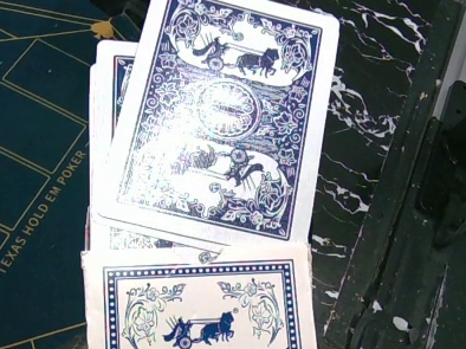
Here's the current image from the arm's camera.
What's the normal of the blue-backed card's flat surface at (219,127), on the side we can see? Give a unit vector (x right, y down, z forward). [0.16, -0.42, -0.89]
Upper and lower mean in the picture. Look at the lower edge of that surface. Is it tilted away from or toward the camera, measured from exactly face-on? Toward the camera
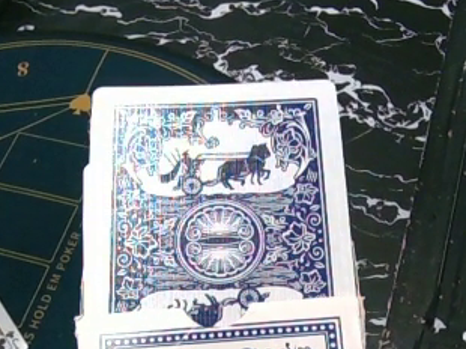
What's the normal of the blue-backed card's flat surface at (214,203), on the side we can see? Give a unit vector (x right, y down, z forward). [-0.03, -0.52, -0.85]
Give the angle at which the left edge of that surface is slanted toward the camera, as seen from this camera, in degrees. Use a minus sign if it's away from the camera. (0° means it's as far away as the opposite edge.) -4
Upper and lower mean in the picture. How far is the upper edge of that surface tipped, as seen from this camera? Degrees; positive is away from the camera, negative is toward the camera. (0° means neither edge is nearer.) 29
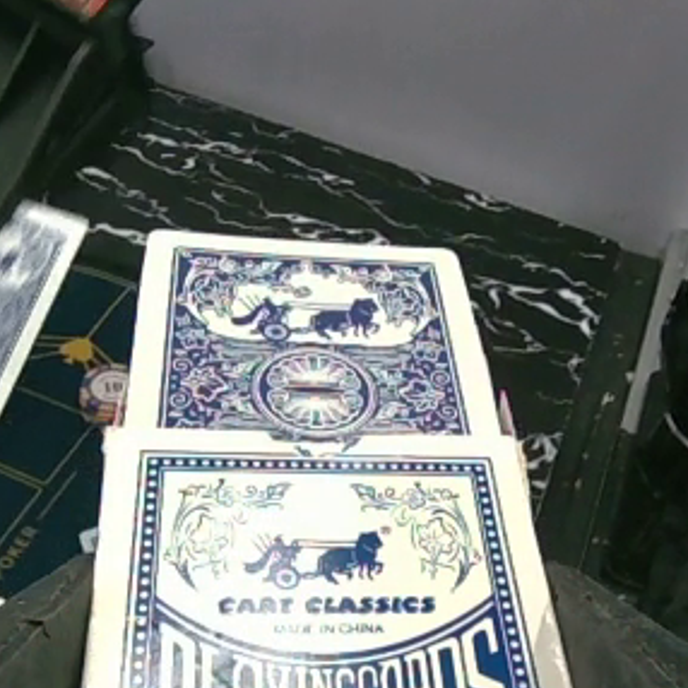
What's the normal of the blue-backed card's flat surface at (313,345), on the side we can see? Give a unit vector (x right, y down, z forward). [0.08, -0.77, -0.64]
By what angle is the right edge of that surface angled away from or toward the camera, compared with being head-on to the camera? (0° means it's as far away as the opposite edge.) Away from the camera by 5°
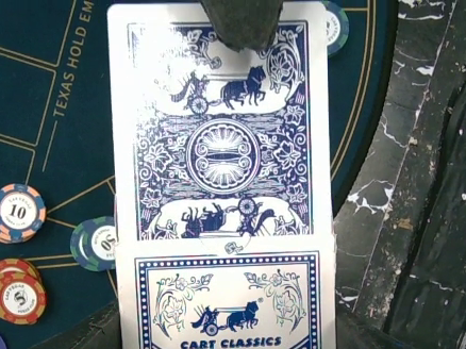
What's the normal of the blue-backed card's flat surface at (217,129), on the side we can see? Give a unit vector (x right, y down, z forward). [0.03, -0.16, -0.99]
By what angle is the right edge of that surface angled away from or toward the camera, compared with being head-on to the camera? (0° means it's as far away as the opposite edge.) 0°
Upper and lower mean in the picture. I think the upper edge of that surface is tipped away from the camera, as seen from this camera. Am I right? Yes
